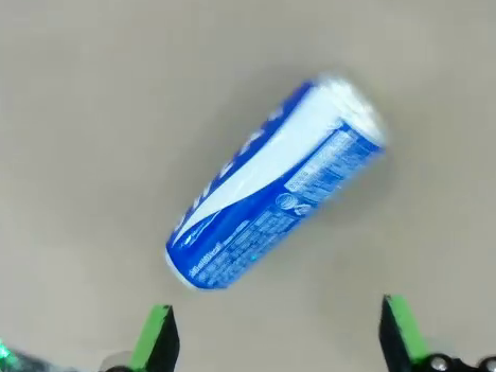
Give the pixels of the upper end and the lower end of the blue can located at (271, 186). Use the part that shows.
(362, 94) and (180, 278)
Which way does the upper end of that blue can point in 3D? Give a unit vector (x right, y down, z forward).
[0.62, -0.65, -0.45]
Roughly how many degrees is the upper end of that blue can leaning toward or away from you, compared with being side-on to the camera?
toward me by 27°
